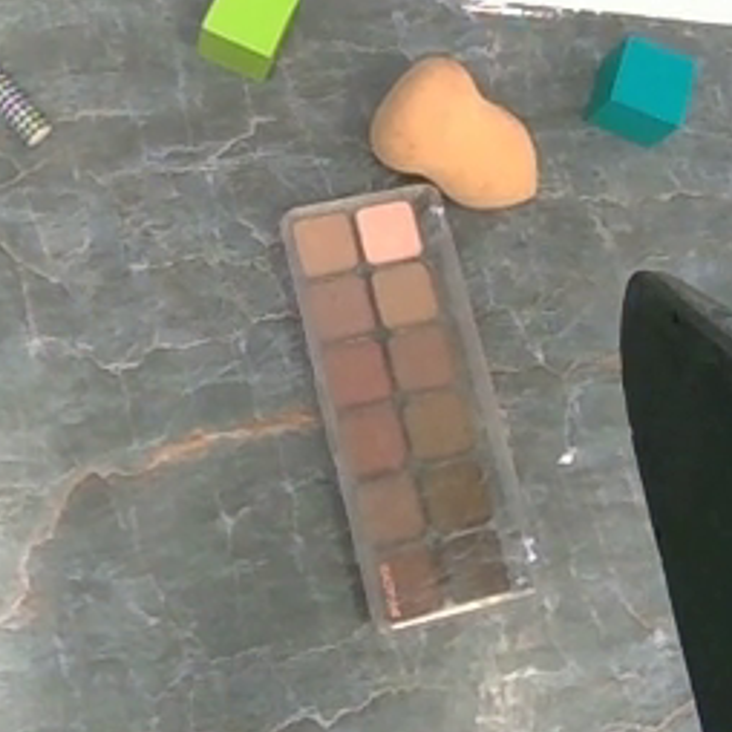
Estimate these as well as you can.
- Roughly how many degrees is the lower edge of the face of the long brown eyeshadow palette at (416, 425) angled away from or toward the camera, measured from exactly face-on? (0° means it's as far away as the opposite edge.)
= 9° toward
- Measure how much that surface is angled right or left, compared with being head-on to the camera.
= 9° right
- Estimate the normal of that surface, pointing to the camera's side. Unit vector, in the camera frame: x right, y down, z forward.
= (0.12, -0.19, -0.97)
